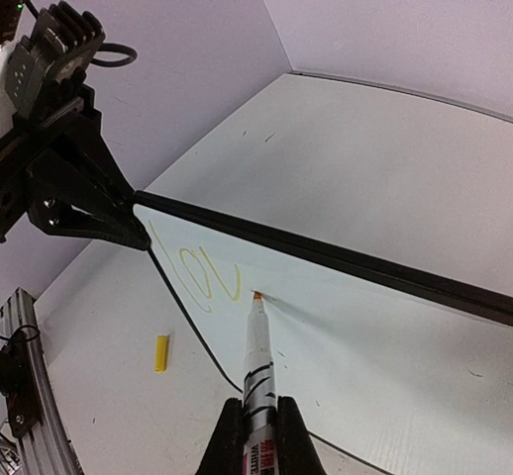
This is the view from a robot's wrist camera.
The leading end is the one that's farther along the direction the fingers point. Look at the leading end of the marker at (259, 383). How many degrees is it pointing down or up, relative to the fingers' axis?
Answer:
5 deg down
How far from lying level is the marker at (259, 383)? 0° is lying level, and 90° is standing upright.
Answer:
26 deg
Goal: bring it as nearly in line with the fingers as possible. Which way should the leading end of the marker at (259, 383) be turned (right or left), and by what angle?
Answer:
Turn it 1 deg right
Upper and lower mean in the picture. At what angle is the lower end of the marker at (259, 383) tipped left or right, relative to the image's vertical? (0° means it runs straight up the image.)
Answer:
1 deg right
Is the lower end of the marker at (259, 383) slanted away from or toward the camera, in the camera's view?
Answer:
Toward
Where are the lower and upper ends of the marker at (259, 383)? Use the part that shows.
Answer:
(261, 474) and (257, 292)
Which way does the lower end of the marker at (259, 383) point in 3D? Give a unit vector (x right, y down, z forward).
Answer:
(0.00, 0.37, -0.93)
